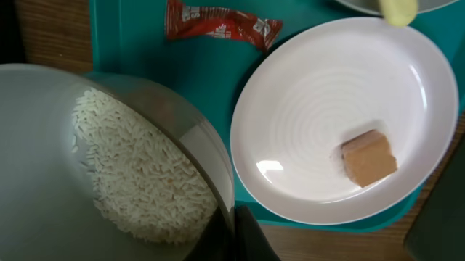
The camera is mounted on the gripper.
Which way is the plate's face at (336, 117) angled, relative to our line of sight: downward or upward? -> downward
